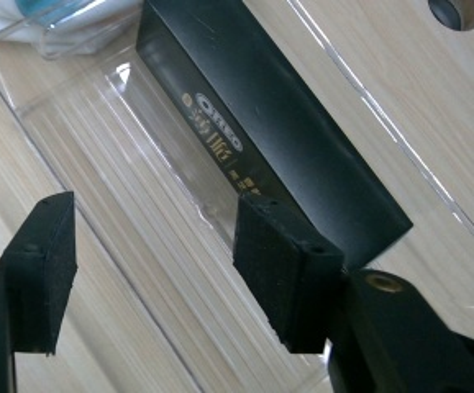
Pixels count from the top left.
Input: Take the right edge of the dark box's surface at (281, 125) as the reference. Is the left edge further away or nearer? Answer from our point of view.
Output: Nearer.
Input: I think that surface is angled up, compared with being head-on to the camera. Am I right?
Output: Yes.
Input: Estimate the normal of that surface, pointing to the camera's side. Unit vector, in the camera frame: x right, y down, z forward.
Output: x=0.35, y=-0.15, z=-0.92
